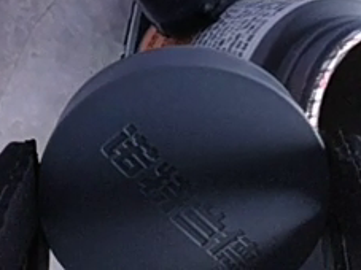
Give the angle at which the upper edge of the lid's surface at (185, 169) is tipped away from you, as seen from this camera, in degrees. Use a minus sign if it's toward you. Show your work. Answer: Normal (right, down, forward): (0.01, 0.27, -0.96)
Result: -19
